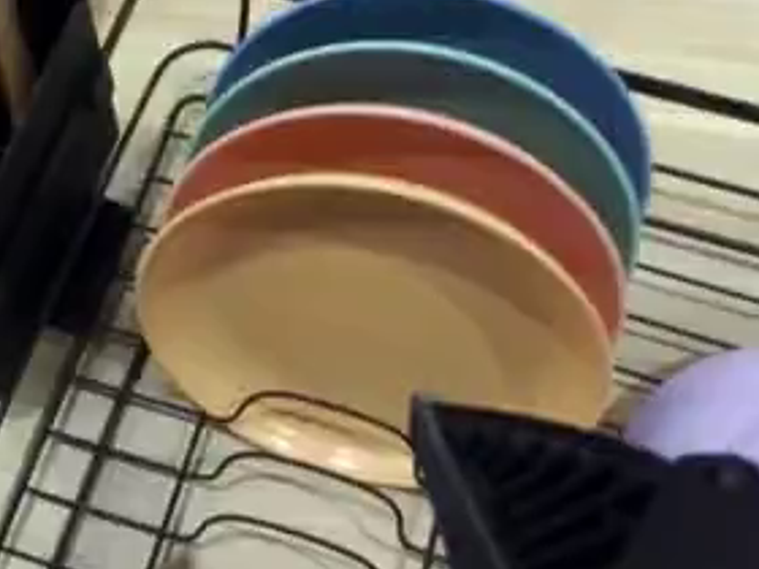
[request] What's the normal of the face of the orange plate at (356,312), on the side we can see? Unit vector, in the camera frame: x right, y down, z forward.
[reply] x=-0.18, y=0.68, z=-0.71
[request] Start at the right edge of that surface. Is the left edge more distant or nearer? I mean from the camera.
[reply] More distant
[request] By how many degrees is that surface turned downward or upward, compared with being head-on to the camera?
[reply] 45° down
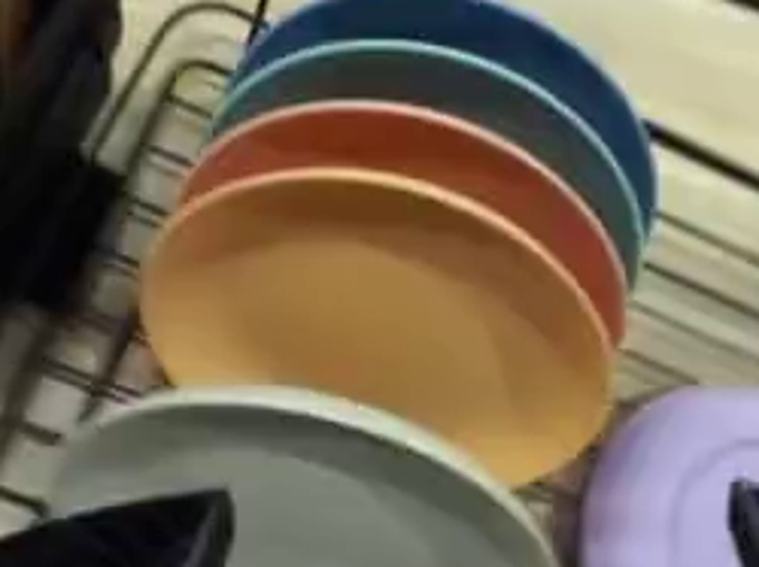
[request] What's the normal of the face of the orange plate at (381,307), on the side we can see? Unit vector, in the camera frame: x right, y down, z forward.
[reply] x=-0.19, y=0.67, z=-0.72
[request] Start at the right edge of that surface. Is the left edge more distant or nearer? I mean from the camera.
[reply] More distant
